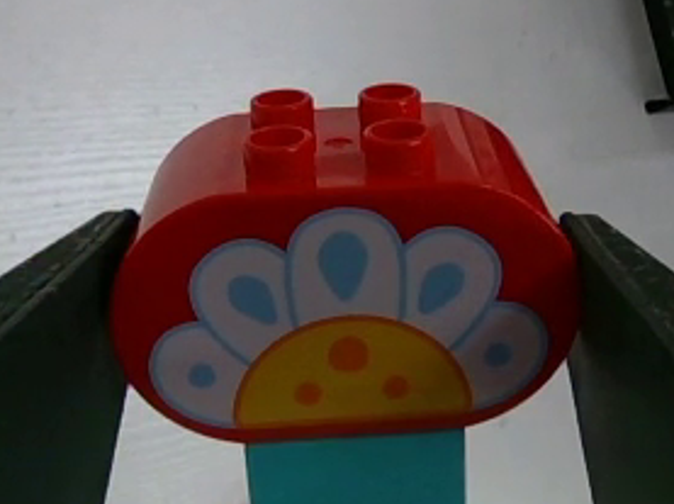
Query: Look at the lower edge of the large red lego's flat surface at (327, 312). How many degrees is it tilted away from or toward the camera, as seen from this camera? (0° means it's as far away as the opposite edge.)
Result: Away from the camera by 32°
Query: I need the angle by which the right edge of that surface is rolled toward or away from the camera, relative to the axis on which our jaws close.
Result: Away from the camera by 3°
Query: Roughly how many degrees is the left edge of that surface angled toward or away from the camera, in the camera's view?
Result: 0°
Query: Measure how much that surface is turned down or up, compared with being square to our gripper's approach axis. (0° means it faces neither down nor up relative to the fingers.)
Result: Up by 29°
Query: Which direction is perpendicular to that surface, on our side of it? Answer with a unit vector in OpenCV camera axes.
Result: (0.01, 0.48, -0.88)
